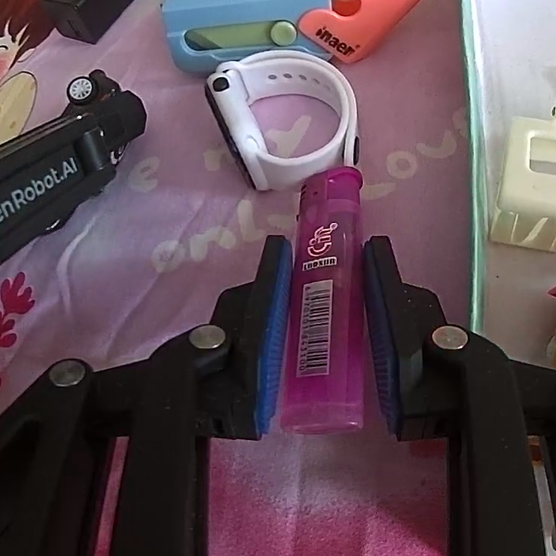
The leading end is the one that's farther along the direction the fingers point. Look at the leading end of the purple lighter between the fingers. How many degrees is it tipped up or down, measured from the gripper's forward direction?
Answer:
Up by 38°
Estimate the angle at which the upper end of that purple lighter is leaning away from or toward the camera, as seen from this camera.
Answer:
Away by 17°
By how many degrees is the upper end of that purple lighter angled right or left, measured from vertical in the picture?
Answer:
Right by 1°
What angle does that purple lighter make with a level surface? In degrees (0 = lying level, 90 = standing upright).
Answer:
2°
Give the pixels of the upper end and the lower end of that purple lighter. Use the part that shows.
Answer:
(329, 166) and (324, 434)
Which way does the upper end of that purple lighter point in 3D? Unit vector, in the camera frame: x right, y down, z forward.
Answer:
[0.07, -0.95, 0.31]
